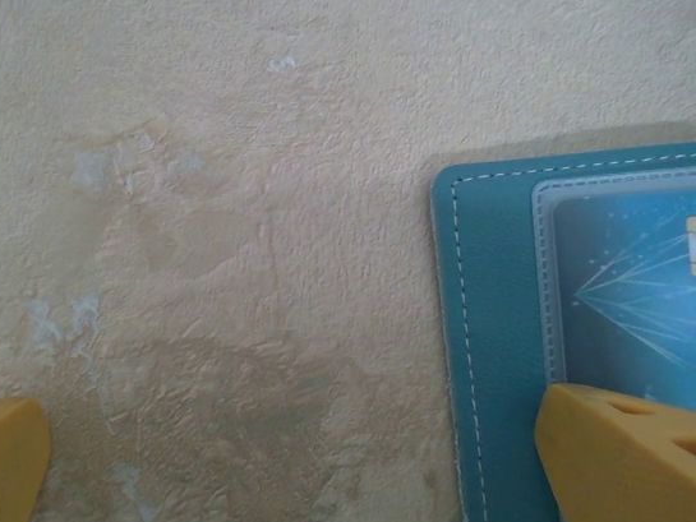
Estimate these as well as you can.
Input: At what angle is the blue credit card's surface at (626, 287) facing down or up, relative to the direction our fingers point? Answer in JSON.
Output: {"direction": "up", "degrees": 28}
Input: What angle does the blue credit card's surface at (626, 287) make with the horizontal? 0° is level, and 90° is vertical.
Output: 7 degrees.
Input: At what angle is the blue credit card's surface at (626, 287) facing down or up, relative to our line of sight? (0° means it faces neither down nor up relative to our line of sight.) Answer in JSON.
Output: {"direction": "down", "degrees": 4}
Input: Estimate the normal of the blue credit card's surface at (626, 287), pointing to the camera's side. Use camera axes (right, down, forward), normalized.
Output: (0.03, 0.02, -1.00)
